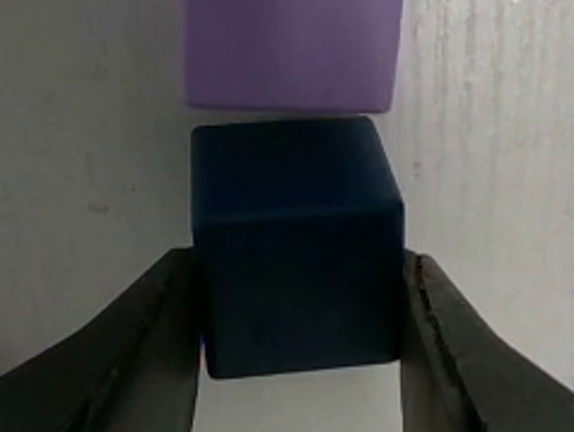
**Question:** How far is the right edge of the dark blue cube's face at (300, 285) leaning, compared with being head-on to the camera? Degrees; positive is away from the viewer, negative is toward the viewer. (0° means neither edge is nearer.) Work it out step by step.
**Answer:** Normal (right, down, forward): [0.09, 0.46, -0.88]
Result: 7

